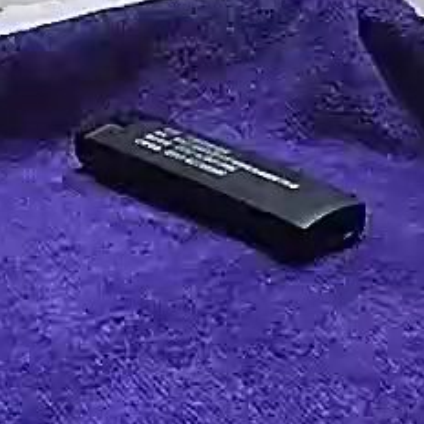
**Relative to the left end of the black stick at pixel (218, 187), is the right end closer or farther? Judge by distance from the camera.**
closer

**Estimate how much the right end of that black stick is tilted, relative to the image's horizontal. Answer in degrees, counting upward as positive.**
-21

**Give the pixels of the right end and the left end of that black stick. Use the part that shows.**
(356, 245) and (78, 135)

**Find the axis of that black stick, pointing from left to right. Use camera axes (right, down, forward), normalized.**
[0.71, 0.31, -0.64]

